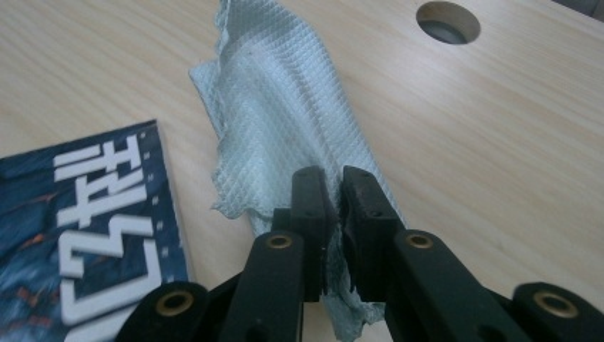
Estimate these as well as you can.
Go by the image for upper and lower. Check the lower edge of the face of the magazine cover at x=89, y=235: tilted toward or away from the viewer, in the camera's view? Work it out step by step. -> Normal (right, down, forward): x=0.05, y=-0.45, z=-0.89
Result: Toward
